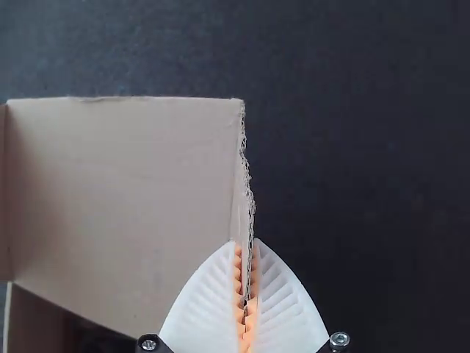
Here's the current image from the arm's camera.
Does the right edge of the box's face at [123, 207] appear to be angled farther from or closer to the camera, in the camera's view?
Closer to the camera.
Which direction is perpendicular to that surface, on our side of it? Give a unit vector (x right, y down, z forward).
x=-0.31, y=0.02, z=-0.95
